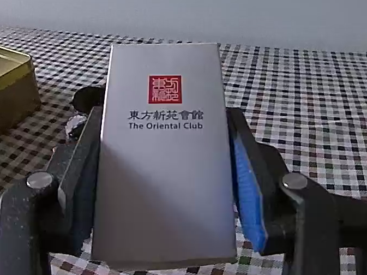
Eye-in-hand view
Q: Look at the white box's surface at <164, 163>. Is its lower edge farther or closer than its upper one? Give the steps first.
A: Normal (right, down, forward): [0.00, -0.35, -0.94]
Result: closer
